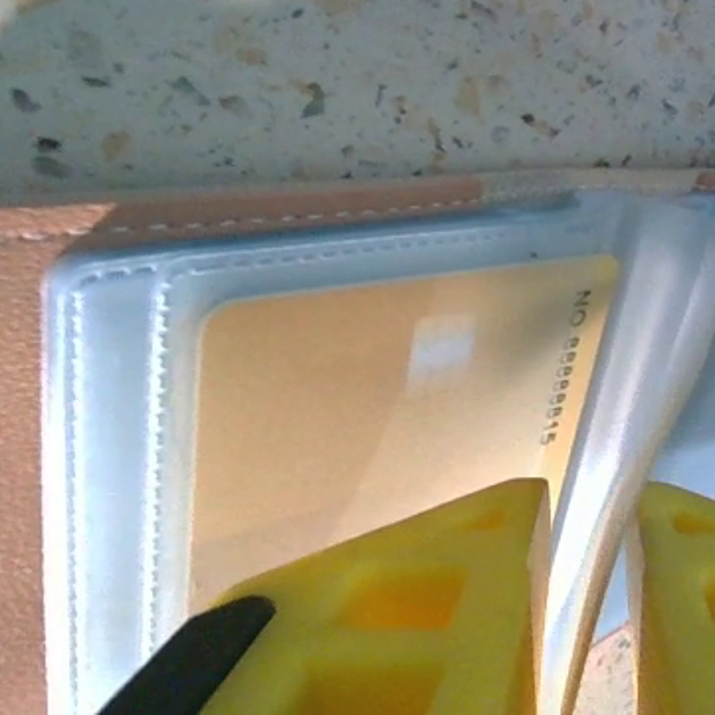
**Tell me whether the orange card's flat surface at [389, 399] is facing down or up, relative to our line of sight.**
Down

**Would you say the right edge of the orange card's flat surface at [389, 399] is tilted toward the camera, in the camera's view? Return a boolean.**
False

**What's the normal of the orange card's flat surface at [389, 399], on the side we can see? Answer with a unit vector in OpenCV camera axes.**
(0.48, 0.47, -0.74)

